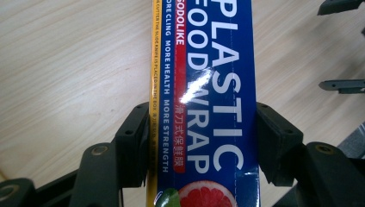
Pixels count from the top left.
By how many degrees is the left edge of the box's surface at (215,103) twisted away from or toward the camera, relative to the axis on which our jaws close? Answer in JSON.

{"direction": "toward", "degrees": 6}

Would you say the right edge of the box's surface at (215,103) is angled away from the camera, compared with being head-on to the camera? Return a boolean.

true

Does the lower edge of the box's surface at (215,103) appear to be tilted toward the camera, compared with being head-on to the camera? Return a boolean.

true

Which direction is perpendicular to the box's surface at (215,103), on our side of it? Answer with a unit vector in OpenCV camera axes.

[0.10, -0.18, -0.98]

